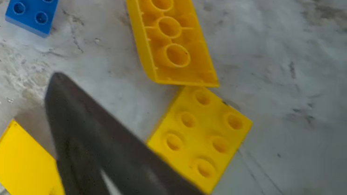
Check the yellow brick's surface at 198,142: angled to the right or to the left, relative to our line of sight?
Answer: right
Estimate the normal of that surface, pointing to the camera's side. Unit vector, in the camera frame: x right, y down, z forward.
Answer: [0.29, -0.06, -0.95]
